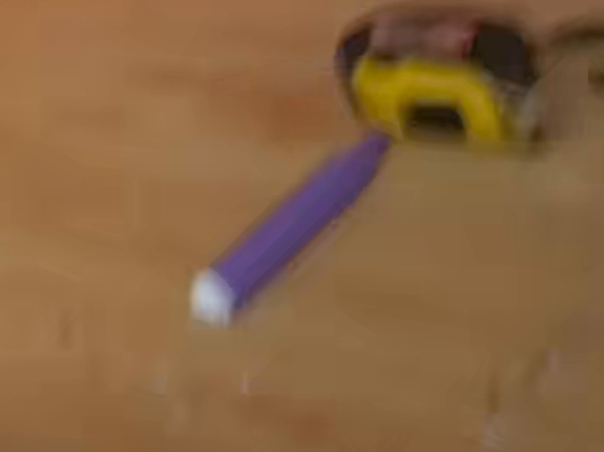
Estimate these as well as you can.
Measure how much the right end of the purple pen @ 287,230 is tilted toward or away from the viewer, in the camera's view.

37 deg away

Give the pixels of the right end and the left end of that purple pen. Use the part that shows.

387,137 and 194,318

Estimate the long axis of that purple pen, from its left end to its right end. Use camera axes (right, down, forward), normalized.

(0.54, -0.59, 0.60)

